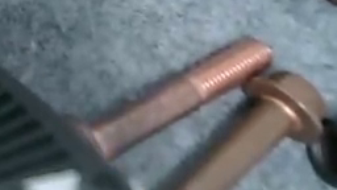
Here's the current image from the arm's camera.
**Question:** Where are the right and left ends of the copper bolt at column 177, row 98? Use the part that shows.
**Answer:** column 267, row 45 and column 92, row 147

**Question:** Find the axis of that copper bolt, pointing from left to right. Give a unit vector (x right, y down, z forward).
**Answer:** [0.72, -0.45, 0.53]

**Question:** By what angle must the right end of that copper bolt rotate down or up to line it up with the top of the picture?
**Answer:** Turn it down by 30°

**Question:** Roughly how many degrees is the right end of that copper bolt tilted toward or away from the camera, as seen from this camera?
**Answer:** Away by 33°

